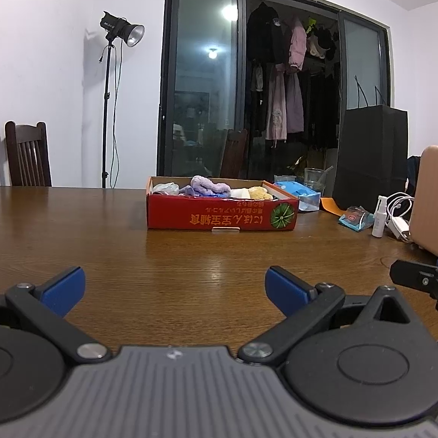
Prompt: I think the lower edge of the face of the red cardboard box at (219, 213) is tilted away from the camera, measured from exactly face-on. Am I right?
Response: Yes

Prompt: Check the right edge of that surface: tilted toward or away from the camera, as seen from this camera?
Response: Away

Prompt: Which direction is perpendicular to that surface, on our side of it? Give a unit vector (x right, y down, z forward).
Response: x=0.21, y=0.33, z=-0.92

